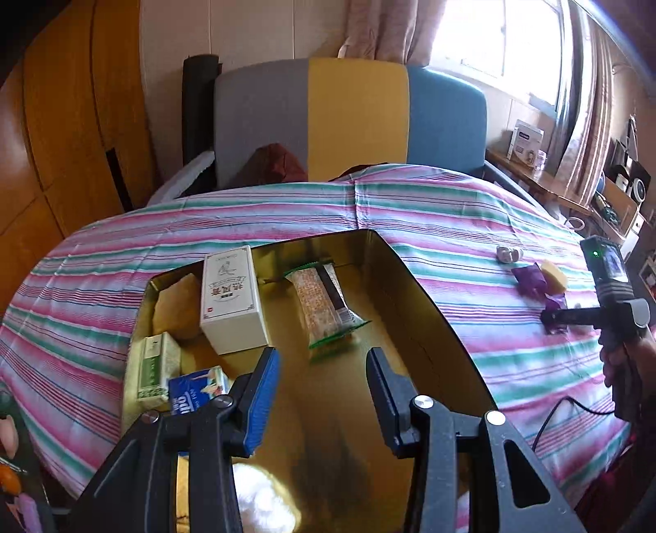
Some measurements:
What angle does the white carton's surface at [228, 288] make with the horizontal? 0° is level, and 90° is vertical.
0°

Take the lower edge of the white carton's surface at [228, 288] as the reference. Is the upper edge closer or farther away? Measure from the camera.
Farther away

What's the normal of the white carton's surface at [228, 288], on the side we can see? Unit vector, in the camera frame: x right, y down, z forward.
(0.01, -0.75, -0.66)

